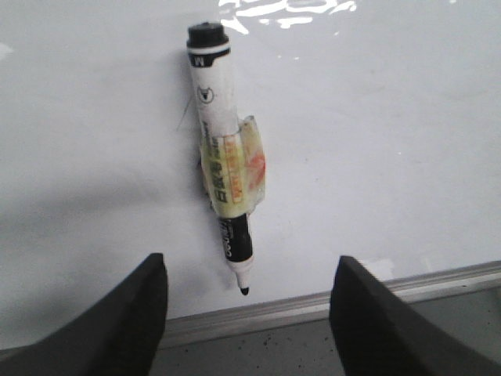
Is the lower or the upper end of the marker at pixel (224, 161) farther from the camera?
Lower
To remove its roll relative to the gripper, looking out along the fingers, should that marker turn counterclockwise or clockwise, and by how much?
Turn it 8 degrees clockwise
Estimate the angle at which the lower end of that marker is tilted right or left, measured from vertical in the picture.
8 degrees right
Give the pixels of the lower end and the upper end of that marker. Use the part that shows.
(243, 295) and (205, 22)
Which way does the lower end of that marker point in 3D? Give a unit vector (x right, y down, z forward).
x=0.08, y=0.82, z=0.56
